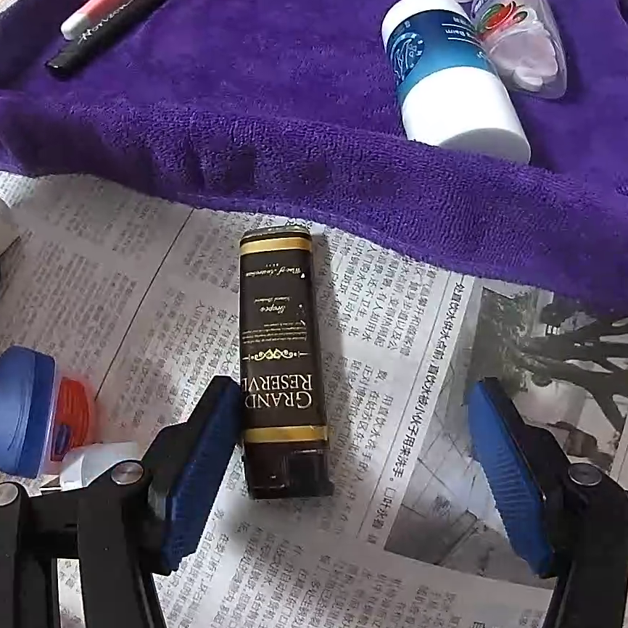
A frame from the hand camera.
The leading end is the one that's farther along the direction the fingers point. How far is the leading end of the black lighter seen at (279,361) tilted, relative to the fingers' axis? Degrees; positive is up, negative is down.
50

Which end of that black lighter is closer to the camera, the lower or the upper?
lower

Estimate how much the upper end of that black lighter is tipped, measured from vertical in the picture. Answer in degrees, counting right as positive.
-3

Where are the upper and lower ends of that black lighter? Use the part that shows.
(274,224) and (289,498)

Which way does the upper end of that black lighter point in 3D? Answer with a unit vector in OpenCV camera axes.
[-0.07, -0.94, 0.35]

